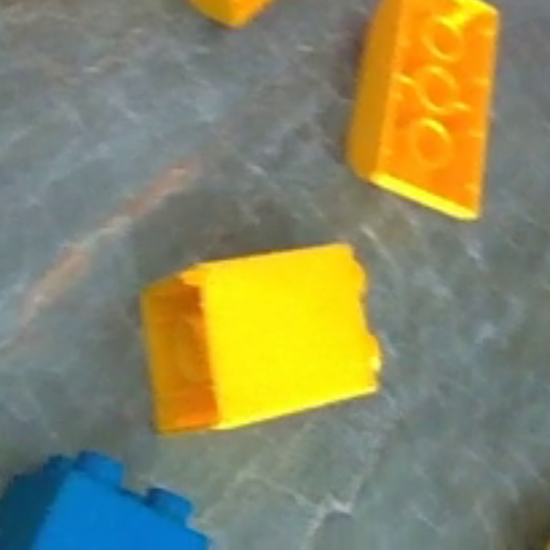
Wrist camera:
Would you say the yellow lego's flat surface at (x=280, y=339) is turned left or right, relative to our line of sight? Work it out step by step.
Normal (right, down, forward): (0.49, -0.13, -0.86)
Result: Right
